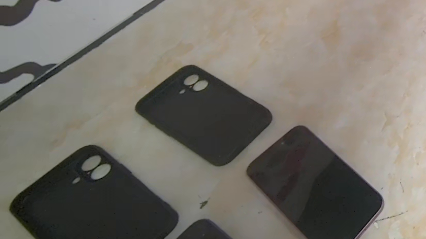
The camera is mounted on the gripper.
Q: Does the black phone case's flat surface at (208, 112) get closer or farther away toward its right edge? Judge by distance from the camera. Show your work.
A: Normal (right, down, forward): x=-0.44, y=-0.55, z=-0.71
Result: closer
